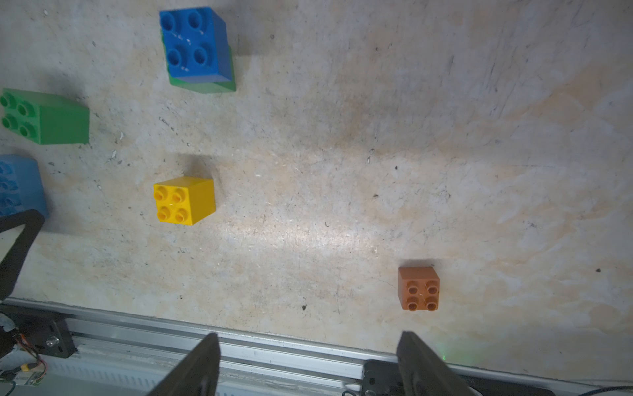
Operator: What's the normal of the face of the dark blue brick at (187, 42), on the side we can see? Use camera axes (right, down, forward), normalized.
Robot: (-0.02, 0.33, -0.94)
